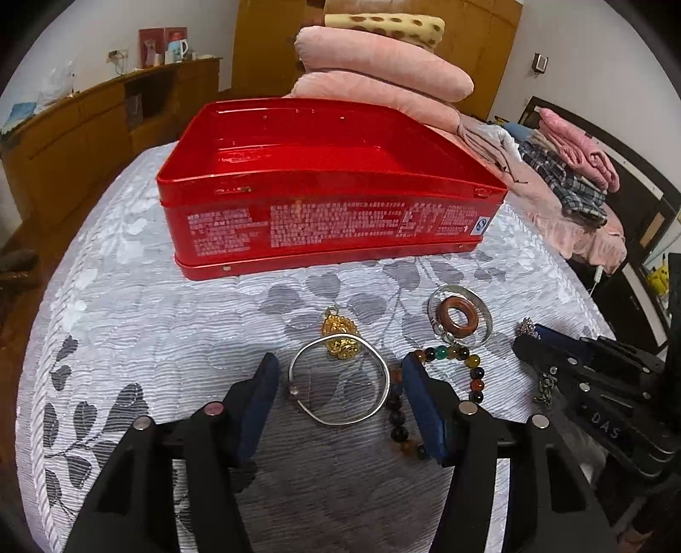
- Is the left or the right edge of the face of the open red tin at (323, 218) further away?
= right
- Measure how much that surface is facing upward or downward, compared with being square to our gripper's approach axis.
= 37 deg down
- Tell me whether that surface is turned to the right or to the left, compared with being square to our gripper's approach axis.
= right
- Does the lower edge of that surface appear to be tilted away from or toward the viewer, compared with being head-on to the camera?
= away
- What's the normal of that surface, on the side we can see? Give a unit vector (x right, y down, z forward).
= x=0.30, y=0.73, z=-0.61
